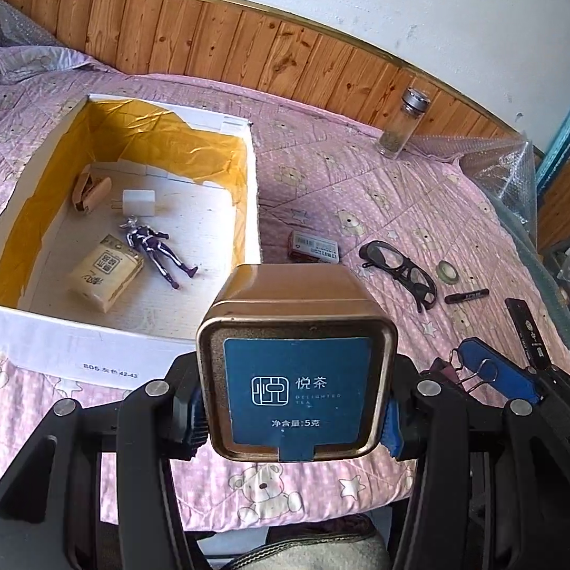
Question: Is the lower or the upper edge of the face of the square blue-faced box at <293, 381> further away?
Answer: The lower edge

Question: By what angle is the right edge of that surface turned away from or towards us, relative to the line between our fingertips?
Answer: 0°

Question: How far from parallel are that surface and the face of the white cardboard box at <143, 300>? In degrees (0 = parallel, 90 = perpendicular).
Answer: 52°

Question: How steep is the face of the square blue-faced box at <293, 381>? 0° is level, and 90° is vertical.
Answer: 52°

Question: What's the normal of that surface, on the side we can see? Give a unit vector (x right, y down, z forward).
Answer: [-0.01, 0.24, -0.97]

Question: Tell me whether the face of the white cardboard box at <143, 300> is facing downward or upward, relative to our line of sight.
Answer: Upward

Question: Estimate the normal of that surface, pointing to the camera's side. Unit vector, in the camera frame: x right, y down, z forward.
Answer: [0.33, -0.55, -0.77]

